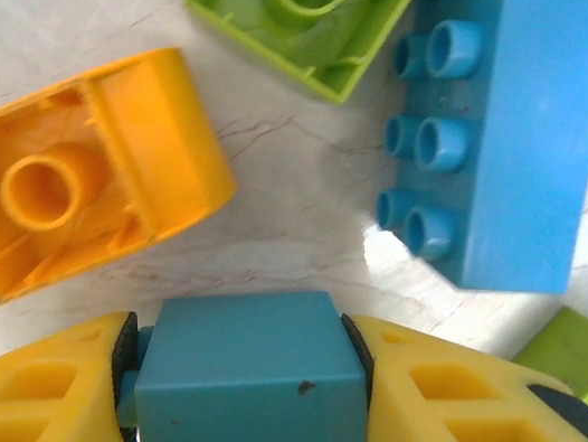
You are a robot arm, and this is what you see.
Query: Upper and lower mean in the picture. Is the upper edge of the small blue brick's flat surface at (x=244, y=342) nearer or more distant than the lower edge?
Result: more distant
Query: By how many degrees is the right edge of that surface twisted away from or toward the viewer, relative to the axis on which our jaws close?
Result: 2° toward the viewer
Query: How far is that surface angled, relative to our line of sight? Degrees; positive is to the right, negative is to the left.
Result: -5
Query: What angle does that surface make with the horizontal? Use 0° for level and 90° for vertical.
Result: 89°
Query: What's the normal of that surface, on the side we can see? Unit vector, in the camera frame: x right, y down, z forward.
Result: x=-0.02, y=-0.96, z=-0.26
